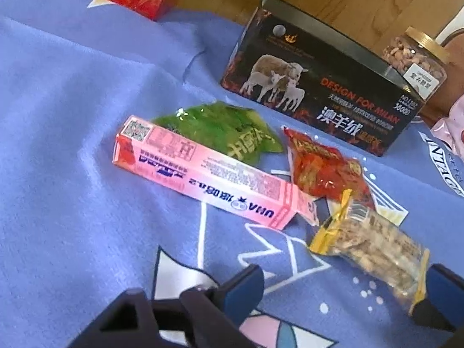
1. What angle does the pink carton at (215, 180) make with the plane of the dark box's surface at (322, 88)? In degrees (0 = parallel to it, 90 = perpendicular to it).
4 degrees.
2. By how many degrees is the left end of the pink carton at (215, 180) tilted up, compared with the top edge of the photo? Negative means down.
23
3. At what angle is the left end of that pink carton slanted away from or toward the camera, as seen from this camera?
7 degrees toward.
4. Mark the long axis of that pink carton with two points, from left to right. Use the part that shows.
(116, 136) and (318, 221)
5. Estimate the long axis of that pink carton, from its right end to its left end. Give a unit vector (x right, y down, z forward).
x=-0.91, y=-0.38, z=-0.15
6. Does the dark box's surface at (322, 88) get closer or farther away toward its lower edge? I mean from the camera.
Farther away.
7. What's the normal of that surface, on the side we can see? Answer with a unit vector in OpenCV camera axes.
x=-0.06, y=0.63, z=-0.78
